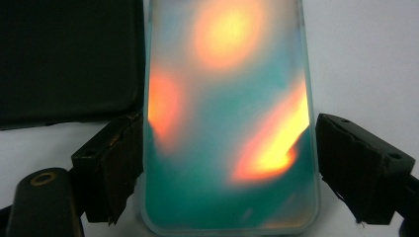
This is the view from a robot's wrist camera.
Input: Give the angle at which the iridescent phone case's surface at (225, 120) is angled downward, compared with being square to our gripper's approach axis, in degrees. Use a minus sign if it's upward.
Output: -29
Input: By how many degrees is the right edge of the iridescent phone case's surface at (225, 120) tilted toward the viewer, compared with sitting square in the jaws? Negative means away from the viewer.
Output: 0
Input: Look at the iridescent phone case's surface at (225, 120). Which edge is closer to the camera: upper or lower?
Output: The lower edge
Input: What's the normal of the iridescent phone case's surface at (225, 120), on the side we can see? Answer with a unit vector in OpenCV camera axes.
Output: x=-0.01, y=-0.20, z=-0.98
